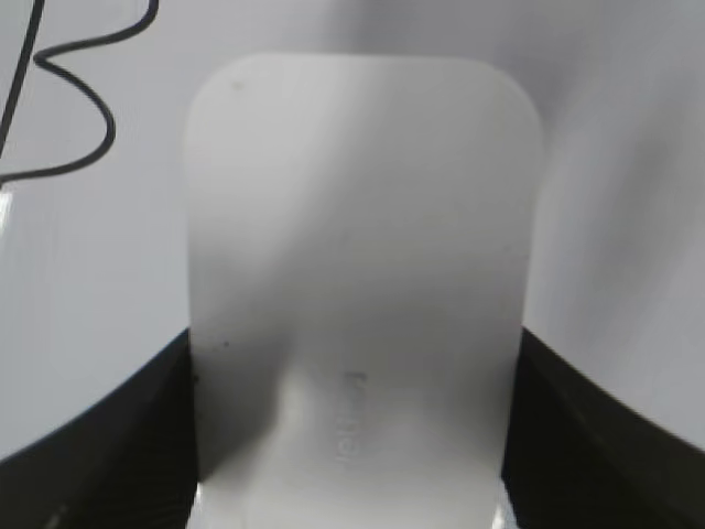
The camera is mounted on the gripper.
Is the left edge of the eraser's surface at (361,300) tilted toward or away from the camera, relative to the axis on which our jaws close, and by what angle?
2 deg away from the camera
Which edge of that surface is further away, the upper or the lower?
the lower edge
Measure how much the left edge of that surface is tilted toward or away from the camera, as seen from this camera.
0 deg
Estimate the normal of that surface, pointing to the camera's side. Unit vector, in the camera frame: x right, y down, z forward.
[-0.01, 0.19, -0.98]
